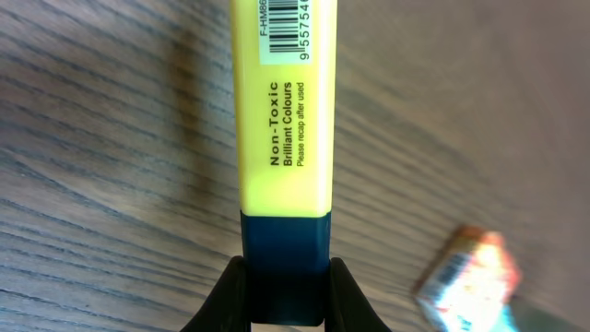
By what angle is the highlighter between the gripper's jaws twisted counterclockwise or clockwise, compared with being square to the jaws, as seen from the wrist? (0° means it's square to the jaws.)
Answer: 2 deg counterclockwise
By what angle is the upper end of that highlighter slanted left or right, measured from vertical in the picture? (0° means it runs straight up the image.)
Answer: 2 deg left
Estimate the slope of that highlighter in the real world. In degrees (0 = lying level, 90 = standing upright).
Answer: 3 deg
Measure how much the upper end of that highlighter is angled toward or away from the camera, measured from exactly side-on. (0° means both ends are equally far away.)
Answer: 17 deg toward
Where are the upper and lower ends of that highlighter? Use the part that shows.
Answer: x=283, y=0 and x=292, y=325
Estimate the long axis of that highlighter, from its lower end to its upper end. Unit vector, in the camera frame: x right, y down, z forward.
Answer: x=-0.02, y=-0.97, z=-0.24
